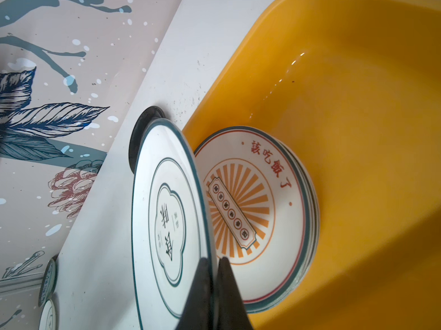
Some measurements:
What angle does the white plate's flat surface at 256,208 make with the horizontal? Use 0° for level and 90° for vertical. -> 5°.
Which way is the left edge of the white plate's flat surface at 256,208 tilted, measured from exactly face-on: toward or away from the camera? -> Away from the camera.
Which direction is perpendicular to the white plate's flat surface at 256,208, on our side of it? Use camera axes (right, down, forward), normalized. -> [-0.68, -0.10, -0.73]
